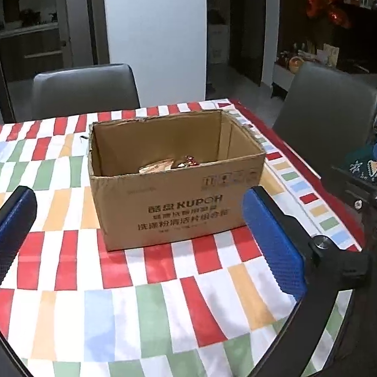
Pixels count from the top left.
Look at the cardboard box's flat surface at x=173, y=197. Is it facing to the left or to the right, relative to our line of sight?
Right.
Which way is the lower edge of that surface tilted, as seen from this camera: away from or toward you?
Away.
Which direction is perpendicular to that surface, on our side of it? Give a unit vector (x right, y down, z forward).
(0.28, 0.67, -0.68)
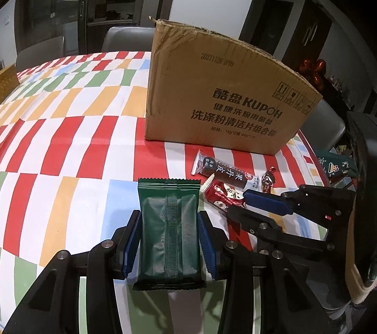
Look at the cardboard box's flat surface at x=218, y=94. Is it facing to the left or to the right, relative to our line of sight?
Right.
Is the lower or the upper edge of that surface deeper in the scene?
Lower.
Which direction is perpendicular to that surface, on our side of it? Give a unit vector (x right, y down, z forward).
(0.08, 0.84, -0.54)
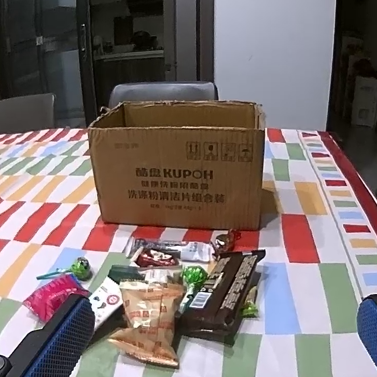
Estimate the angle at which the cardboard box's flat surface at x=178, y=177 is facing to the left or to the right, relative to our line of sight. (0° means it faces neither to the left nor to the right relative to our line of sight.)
13° left.
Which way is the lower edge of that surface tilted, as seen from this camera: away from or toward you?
Away.
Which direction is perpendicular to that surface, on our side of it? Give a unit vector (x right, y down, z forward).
(-0.17, 0.49, -0.85)
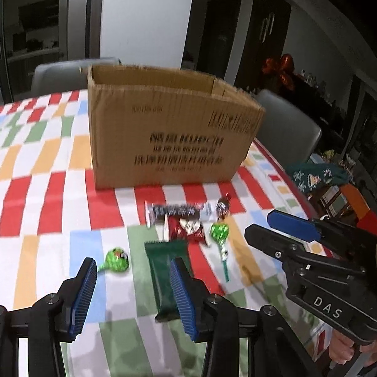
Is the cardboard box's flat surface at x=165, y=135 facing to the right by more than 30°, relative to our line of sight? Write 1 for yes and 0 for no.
0
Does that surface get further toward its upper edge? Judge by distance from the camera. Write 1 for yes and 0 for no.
0
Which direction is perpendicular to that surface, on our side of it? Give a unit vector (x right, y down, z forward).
(0.33, 0.74, -0.59)
